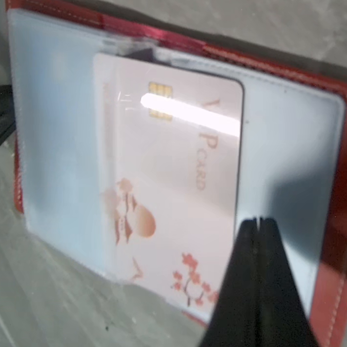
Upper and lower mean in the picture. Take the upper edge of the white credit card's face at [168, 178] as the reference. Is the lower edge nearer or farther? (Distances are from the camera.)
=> Farther
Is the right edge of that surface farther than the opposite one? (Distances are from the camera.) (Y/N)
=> N
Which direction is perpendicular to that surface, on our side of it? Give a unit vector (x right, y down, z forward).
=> (-0.56, 0.45, -0.69)
